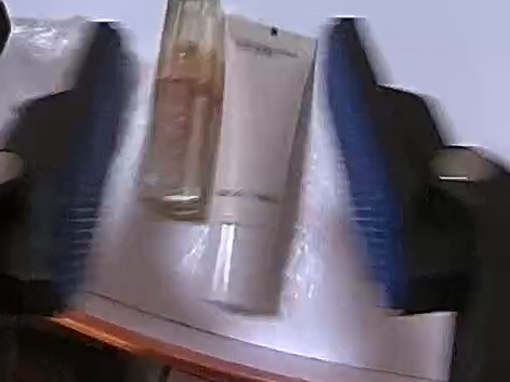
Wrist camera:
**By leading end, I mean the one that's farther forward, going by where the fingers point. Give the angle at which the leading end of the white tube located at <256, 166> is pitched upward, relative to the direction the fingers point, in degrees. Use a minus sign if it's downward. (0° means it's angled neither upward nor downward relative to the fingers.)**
42

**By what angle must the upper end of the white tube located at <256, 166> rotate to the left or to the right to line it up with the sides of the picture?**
turn it 5 degrees to the left

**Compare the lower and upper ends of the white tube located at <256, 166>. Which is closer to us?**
the lower end

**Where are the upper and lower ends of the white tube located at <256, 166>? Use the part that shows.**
<269, 18> and <242, 312>

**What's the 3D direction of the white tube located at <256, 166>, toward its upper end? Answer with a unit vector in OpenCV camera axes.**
[0.08, -0.99, 0.11]

